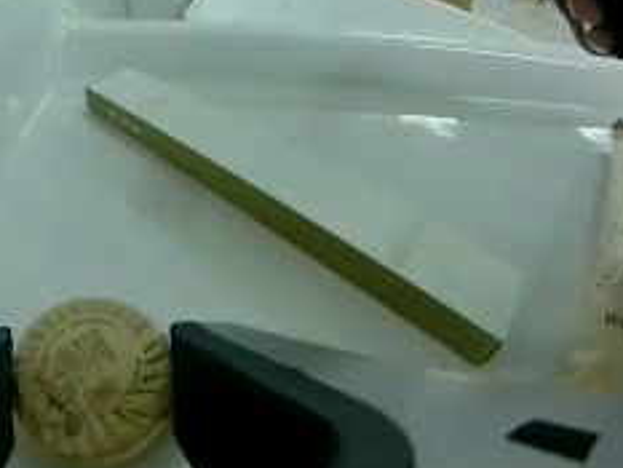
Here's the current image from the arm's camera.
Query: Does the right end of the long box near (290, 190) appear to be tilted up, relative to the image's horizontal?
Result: No
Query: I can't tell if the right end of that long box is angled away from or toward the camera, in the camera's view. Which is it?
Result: Toward
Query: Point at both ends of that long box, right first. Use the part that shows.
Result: (509, 332) and (93, 74)
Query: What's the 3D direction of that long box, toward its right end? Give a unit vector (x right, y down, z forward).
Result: (0.81, 0.54, -0.22)
